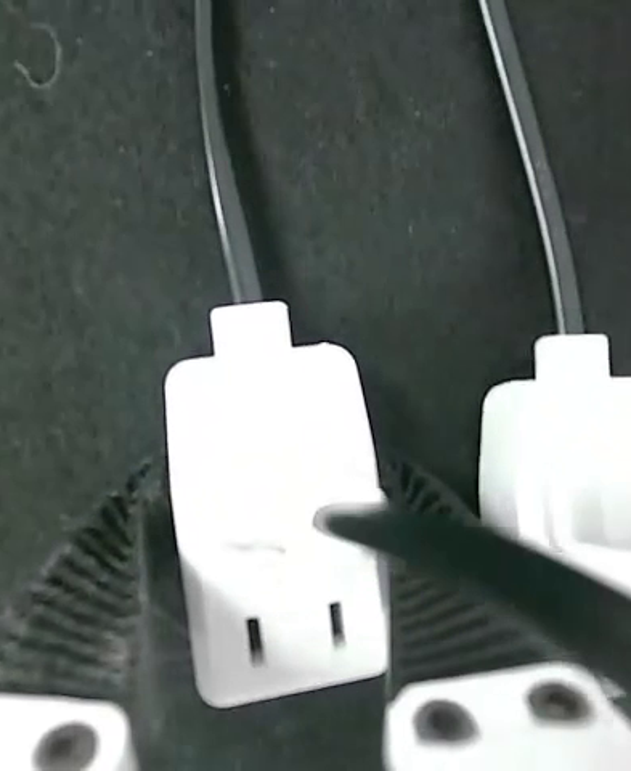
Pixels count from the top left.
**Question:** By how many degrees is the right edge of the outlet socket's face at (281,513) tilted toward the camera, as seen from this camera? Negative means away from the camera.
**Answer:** 0

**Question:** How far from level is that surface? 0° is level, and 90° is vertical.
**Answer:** 8°.

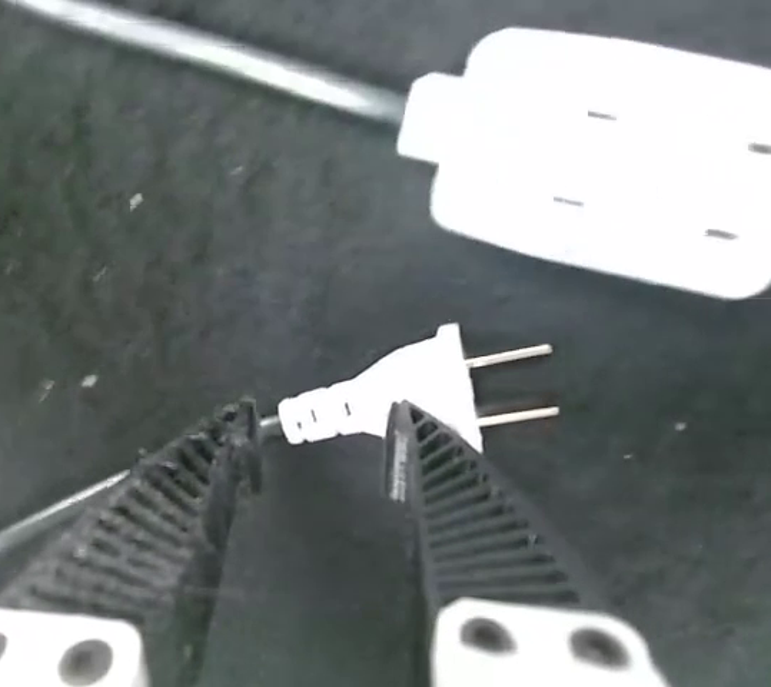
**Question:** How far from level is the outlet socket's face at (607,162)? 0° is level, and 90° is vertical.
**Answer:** 1°.

